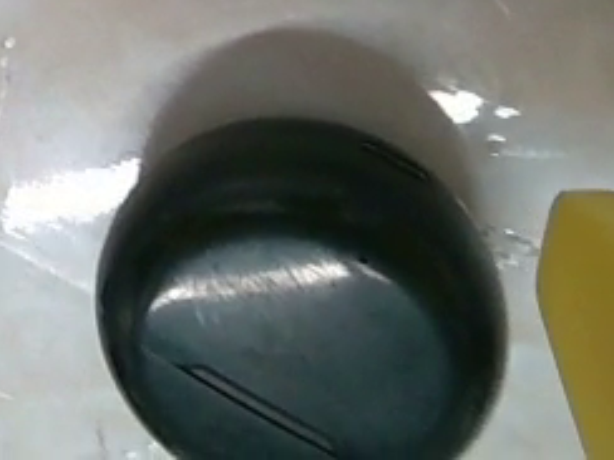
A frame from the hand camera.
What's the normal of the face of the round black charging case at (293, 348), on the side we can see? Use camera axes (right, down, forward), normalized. [-0.09, 0.53, -0.84]
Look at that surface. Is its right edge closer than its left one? Yes.
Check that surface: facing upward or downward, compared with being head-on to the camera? Down.
